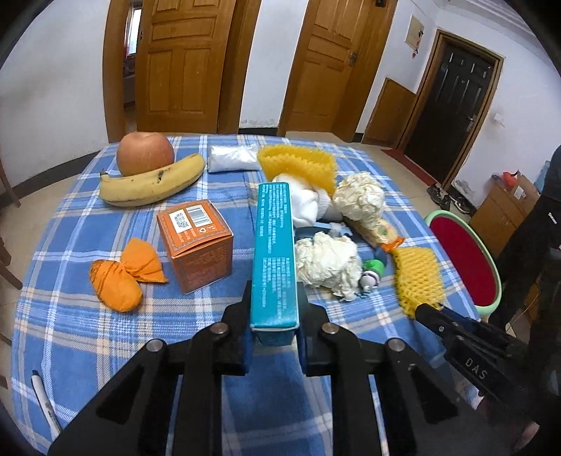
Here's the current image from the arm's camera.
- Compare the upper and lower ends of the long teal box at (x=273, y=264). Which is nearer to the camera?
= Lower.
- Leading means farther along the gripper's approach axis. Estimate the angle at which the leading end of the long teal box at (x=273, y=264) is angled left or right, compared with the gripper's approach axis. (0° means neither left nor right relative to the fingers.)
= 0°.
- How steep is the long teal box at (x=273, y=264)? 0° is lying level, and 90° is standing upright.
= 5°.
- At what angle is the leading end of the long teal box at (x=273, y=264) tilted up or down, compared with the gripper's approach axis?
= 37° up.
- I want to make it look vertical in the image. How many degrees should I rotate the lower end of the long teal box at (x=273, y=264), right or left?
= Turn it 1° right.
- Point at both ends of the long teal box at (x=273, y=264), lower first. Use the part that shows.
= (x=272, y=346) and (x=274, y=181)
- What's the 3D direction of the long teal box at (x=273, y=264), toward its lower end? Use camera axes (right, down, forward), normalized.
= (0.01, 0.78, -0.63)
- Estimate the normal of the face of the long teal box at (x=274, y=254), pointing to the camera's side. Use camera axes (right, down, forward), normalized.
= (-0.04, -0.63, -0.77)
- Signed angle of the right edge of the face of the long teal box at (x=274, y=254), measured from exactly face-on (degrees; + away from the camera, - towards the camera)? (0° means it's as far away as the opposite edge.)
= -4
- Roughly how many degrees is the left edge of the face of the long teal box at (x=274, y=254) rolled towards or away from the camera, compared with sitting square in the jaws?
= 3° away.
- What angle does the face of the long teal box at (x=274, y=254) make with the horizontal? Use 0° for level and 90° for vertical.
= 15°.
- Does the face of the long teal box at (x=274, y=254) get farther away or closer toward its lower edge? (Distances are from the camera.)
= Closer.
